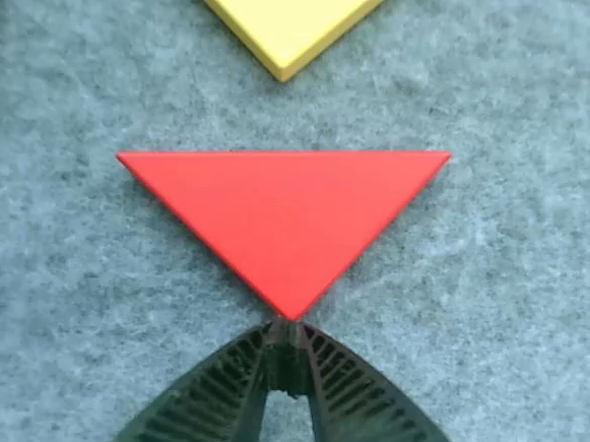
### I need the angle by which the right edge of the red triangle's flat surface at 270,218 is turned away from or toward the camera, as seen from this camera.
Toward by 3°

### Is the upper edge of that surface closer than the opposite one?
Nope

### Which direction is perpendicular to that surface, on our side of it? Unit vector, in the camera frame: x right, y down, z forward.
x=0.01, y=-0.24, z=-0.97

